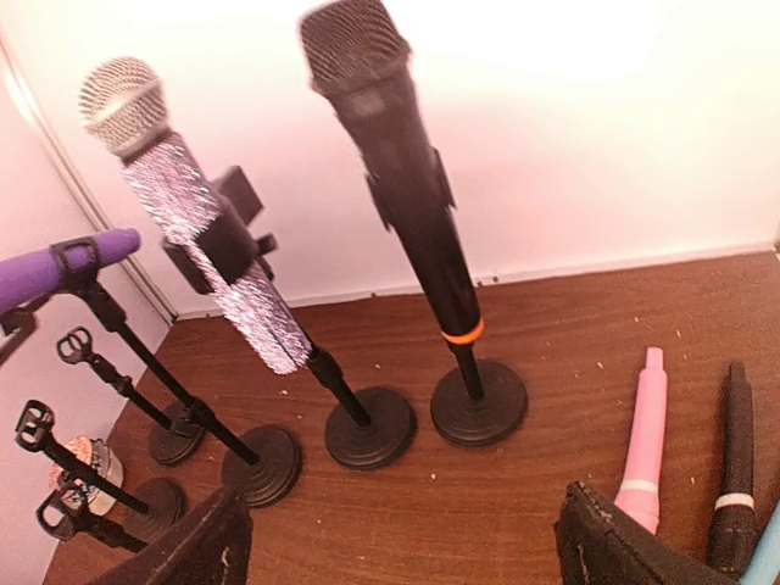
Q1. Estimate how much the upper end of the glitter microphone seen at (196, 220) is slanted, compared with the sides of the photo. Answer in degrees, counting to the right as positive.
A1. -33

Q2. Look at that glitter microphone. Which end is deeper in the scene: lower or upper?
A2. Lower

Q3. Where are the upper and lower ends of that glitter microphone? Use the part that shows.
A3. (104, 63) and (301, 367)

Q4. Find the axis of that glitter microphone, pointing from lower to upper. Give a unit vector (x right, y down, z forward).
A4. x=-0.34, y=-0.72, z=-0.61

